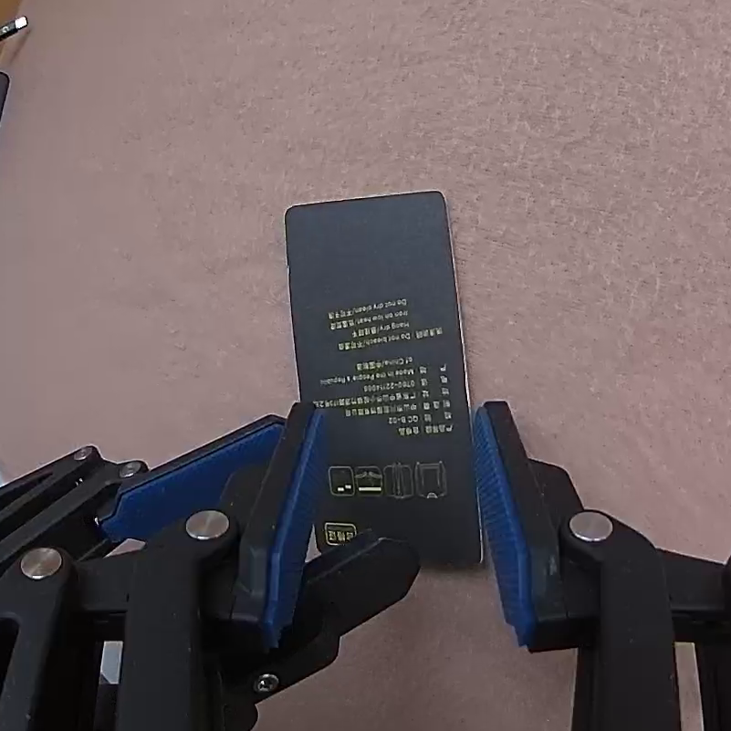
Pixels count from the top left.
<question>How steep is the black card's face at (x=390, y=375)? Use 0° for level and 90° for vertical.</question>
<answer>3°</answer>
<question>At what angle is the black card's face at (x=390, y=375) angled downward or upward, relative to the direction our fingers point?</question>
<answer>upward by 22°</answer>
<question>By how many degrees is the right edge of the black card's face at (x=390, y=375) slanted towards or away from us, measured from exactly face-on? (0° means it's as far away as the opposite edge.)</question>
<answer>towards us by 26°</answer>
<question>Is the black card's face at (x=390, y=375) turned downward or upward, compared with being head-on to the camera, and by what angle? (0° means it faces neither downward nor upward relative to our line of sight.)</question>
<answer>downward by 3°</answer>
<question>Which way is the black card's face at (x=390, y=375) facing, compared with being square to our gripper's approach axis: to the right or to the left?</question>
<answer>to the left</answer>
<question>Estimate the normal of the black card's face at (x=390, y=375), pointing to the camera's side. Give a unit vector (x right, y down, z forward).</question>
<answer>(-0.48, 0.03, -0.88)</answer>
